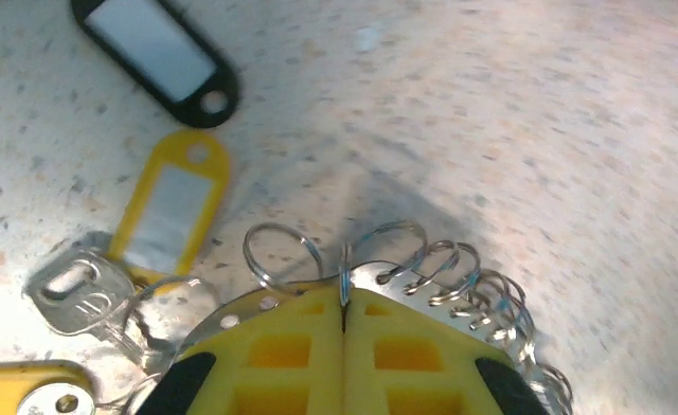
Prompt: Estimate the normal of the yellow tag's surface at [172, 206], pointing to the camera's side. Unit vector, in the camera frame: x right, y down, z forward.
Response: x=0.33, y=0.26, z=-0.91

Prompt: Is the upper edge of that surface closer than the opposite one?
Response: yes

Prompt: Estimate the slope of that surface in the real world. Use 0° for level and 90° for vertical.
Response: 1°

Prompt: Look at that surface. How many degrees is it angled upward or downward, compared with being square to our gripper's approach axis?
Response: 17° up

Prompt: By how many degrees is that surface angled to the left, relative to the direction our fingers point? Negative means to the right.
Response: -22

